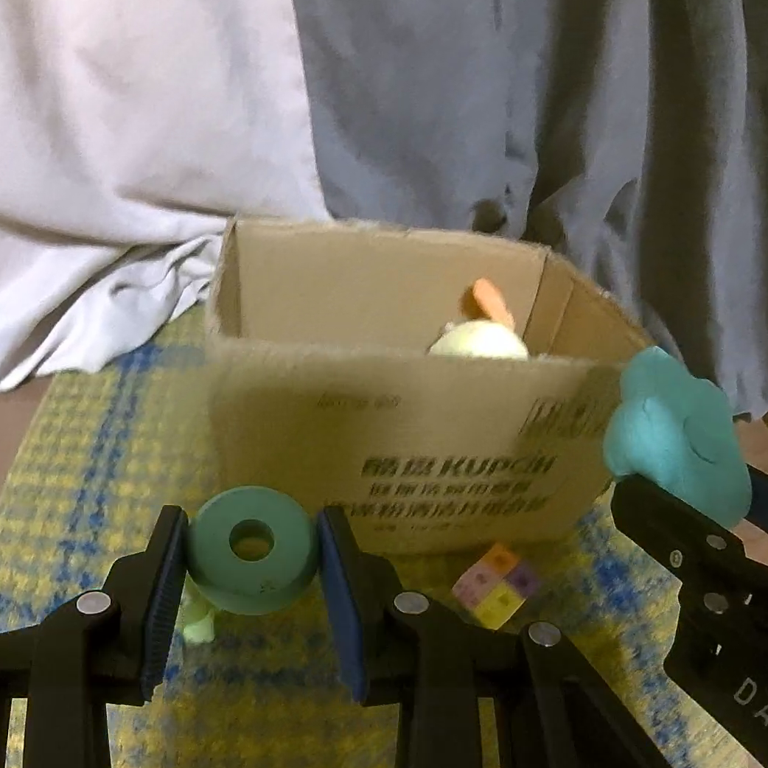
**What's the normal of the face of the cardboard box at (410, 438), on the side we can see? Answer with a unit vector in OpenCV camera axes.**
(0.17, 0.63, -0.75)

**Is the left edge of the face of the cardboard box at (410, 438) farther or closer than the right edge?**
Closer

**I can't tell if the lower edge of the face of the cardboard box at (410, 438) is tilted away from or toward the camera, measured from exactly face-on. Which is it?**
Away from the camera

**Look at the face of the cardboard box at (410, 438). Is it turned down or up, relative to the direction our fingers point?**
Down

